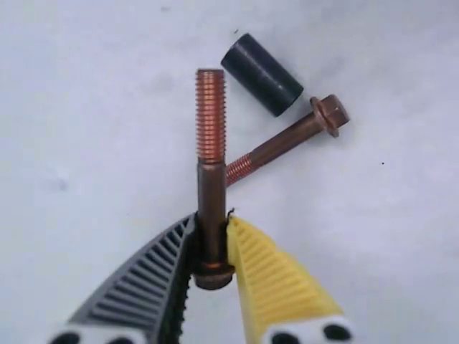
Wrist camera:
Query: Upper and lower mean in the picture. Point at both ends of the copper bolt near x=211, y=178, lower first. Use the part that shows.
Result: x=213, y=289 and x=209, y=69
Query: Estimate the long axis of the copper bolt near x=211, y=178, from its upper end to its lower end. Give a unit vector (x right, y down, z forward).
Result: x=0.00, y=0.97, z=0.26
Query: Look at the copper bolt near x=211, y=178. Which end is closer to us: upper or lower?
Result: The upper end.
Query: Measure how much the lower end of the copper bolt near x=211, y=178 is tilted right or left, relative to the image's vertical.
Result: 1 deg right.
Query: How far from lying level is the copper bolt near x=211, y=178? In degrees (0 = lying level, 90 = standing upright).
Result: 5 deg.
